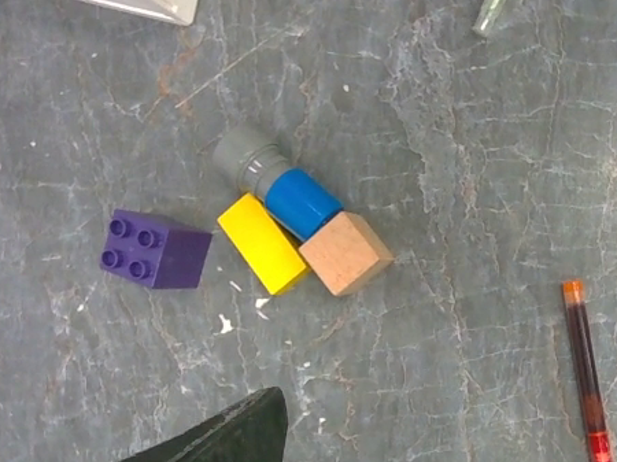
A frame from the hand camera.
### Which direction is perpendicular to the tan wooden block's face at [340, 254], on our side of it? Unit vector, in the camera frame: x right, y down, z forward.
[-0.37, -0.05, -0.93]

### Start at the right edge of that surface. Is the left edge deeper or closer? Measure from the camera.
deeper

